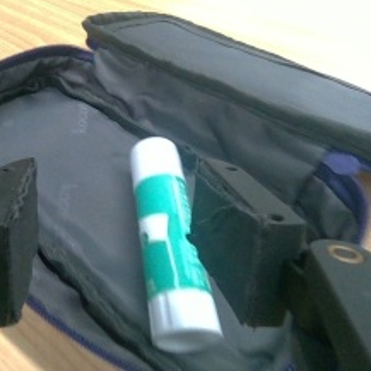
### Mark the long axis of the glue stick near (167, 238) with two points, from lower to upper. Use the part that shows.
(186, 352) and (151, 137)

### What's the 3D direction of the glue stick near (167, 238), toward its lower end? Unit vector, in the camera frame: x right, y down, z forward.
x=0.16, y=0.74, z=-0.65

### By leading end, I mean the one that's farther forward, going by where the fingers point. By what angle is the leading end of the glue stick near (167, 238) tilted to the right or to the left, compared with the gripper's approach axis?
1° right

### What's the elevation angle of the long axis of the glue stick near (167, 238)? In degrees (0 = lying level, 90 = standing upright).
4°

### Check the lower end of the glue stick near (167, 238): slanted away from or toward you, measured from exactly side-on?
toward

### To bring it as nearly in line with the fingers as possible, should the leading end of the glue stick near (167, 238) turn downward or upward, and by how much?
turn it 27° down

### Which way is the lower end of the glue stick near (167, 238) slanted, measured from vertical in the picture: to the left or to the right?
right

